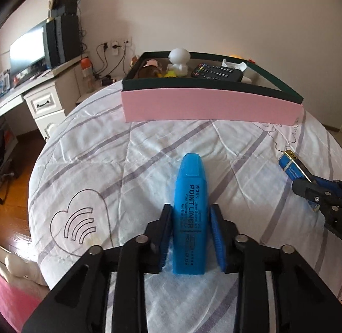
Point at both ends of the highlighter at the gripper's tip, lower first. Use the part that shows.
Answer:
(189, 274) and (193, 153)
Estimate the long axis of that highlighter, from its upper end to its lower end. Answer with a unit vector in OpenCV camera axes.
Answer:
[-0.10, 0.79, -0.60]
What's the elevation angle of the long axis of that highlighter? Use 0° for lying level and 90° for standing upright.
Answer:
4 degrees
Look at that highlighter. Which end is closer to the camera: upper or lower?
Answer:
Lower
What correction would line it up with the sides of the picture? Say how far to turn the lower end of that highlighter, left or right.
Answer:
Turn it right by 2 degrees
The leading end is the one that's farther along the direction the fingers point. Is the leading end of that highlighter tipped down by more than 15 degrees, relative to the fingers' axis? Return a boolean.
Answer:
False
